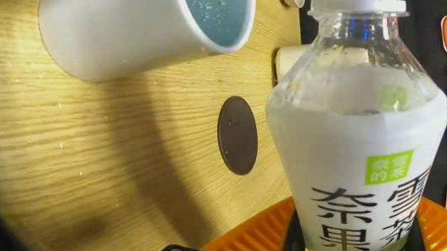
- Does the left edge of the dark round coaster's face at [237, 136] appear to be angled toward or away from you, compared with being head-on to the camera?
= toward me
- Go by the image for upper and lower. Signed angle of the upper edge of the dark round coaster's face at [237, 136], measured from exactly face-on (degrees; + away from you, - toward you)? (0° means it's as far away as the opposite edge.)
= 7
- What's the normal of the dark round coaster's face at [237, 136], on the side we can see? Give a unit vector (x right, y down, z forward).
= (0.86, -0.06, -0.51)
